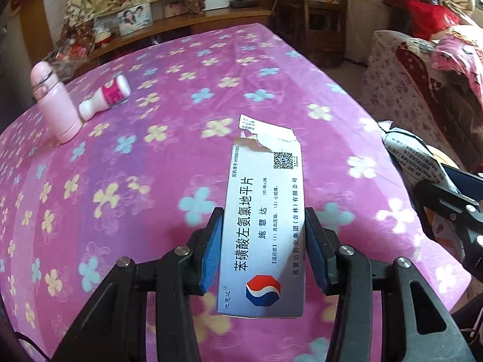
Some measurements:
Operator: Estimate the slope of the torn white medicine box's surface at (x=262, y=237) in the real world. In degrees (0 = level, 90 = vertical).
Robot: 8°
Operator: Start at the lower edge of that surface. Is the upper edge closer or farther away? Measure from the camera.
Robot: farther away
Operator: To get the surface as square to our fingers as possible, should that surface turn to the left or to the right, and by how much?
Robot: turn it right by 1°
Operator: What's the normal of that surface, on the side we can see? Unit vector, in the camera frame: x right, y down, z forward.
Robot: [-0.09, -0.42, -0.91]
